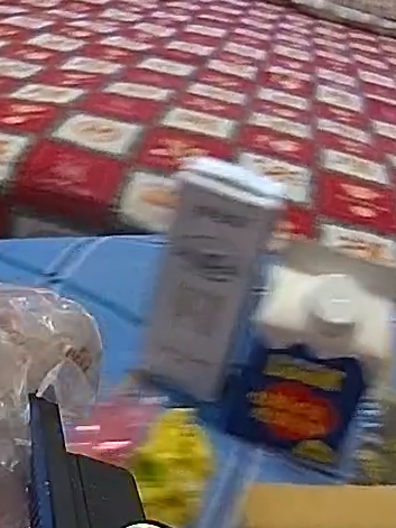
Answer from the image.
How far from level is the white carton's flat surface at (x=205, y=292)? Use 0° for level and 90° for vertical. 89 degrees
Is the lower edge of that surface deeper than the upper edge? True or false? True
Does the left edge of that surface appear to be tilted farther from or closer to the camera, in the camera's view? Farther
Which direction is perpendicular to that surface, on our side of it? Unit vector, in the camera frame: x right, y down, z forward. [-0.29, 0.40, -0.87]
